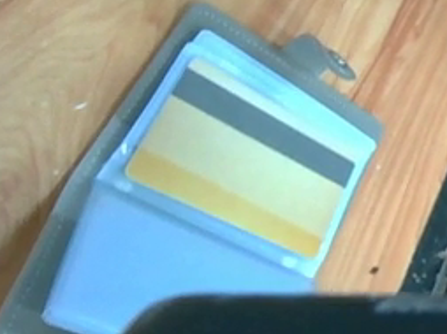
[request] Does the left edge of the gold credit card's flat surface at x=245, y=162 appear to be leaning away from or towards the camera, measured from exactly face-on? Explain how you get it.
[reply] Normal (right, down, forward): [0.46, -0.10, -0.88]
Result: towards the camera
